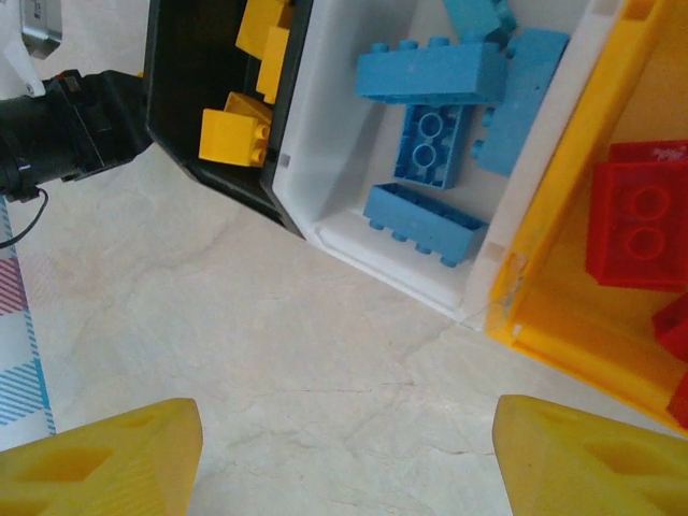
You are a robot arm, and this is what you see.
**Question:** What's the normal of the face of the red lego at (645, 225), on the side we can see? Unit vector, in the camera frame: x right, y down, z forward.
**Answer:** x=-0.26, y=0.18, z=-0.95

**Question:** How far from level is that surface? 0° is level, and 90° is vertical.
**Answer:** 17°

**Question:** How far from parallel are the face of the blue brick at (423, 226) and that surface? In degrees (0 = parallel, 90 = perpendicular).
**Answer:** 17°

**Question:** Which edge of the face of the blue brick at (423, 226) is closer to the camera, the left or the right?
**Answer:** right

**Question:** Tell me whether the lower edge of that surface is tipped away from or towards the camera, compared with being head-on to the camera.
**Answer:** away

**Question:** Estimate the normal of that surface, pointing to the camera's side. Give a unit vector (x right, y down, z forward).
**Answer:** x=-0.54, y=0.19, z=-0.82

